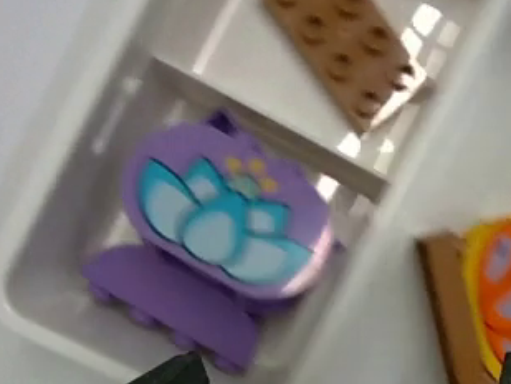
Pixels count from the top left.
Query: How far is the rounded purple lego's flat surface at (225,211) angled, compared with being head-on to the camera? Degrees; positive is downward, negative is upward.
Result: -16
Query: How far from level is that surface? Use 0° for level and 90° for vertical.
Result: 14 deg.
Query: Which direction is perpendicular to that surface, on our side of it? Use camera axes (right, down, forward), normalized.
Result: x=0.02, y=-0.31, z=-0.95
